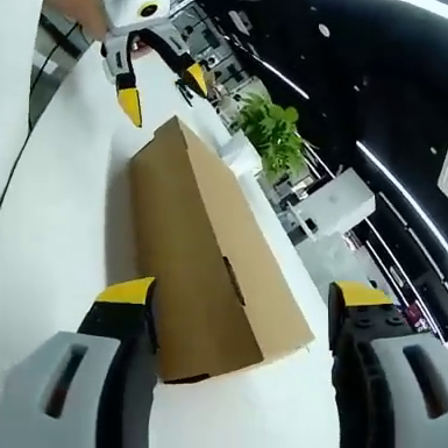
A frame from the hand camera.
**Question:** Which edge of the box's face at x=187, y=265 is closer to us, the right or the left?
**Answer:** The right edge

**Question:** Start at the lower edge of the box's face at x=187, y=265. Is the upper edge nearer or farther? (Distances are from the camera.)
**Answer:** Farther

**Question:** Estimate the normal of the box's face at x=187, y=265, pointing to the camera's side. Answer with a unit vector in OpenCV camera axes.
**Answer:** [-0.57, -0.31, -0.76]

